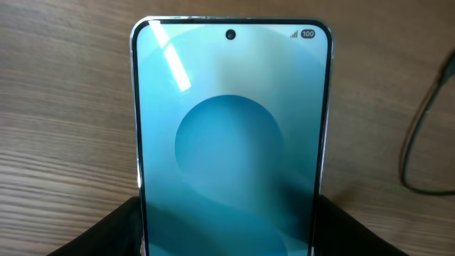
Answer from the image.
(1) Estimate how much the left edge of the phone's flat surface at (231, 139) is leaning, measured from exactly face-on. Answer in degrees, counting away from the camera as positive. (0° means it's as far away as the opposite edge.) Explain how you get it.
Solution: Normal (right, down, forward): (-0.01, 0.21, -0.98)
Result: 0
